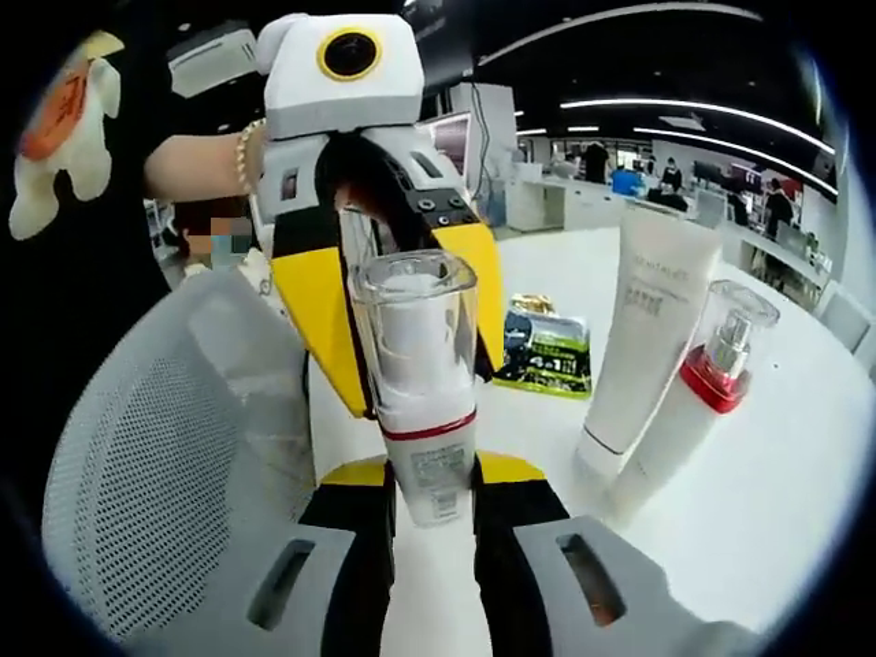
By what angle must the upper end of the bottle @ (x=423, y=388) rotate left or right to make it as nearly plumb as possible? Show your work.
Ends: upper (x=413, y=251); lower (x=437, y=524)
Axis, lower to upper (right, down, forward): (-0.05, -0.91, -0.42)
Up: (-0.10, -0.85, -0.51)
Result: Turn it left by 4°

